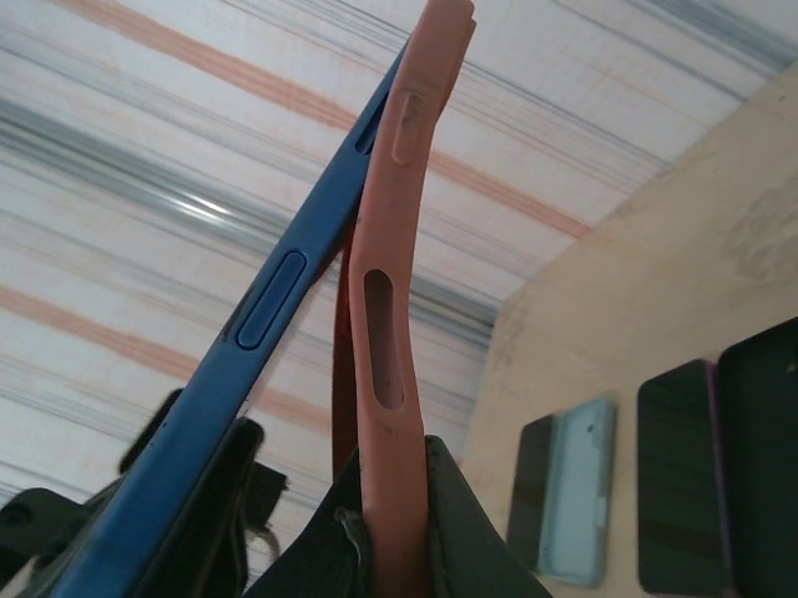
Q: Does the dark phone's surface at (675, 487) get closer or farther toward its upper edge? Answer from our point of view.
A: farther
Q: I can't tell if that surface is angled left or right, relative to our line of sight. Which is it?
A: left
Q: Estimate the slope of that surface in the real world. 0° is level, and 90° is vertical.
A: 3°
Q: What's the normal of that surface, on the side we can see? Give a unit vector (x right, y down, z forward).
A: x=-0.92, y=-0.36, z=-0.12
